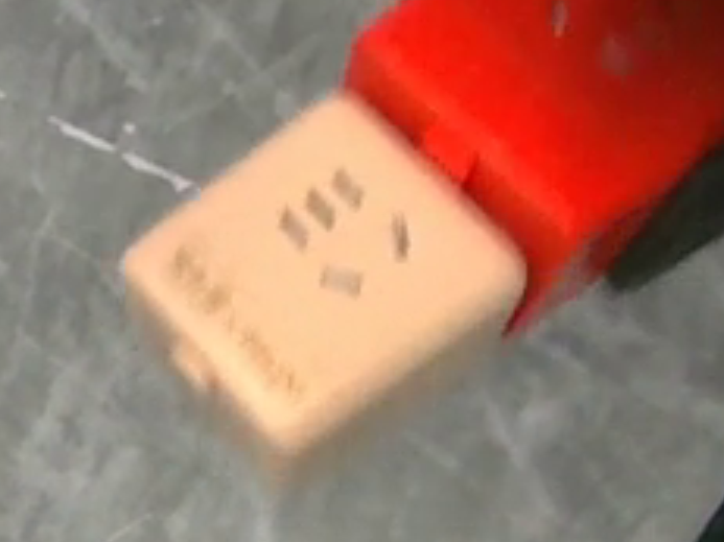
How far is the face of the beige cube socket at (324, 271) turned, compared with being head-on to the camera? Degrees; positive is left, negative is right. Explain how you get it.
Normal (right, down, forward): (0.04, -0.34, -0.94)
Result: -1
